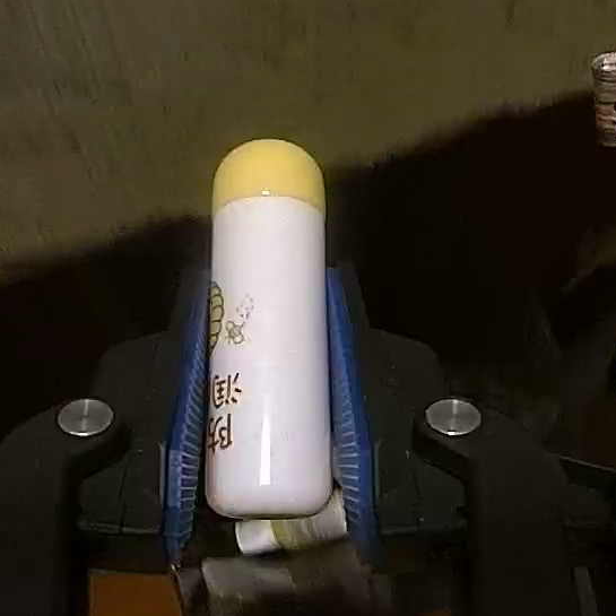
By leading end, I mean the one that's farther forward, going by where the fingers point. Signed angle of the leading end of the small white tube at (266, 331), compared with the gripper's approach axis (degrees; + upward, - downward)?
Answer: 36
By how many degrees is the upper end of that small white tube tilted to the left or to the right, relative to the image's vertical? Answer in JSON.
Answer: {"direction": "right", "degrees": 3}
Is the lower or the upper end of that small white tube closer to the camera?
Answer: the lower end
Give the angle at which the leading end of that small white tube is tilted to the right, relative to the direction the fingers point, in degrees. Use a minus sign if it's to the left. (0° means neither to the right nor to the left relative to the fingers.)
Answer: 3
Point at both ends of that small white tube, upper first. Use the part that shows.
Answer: (275, 140) and (258, 520)
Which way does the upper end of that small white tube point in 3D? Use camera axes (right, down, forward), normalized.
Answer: x=0.01, y=-0.92, z=0.39
